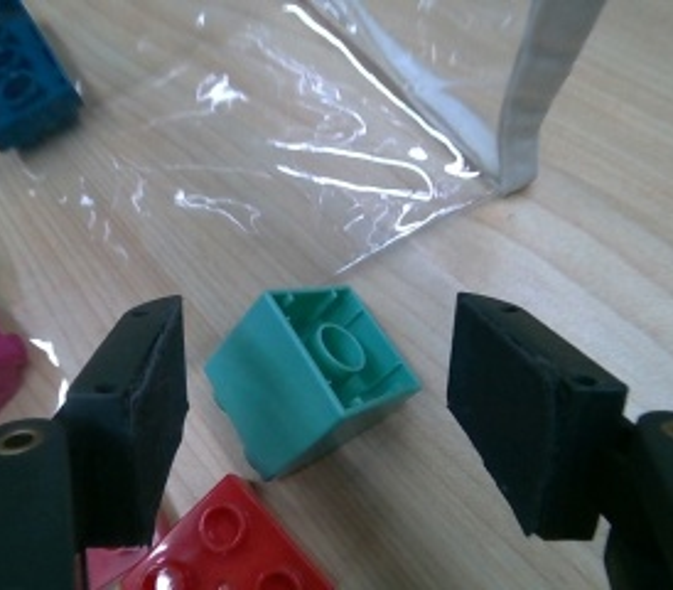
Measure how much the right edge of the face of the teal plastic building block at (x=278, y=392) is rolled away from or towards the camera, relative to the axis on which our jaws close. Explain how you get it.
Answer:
Normal (right, down, forward): x=-0.56, y=0.05, z=-0.82
Line between the fingertips: x=0.99, y=0.01, z=0.12
Result: towards by 41°
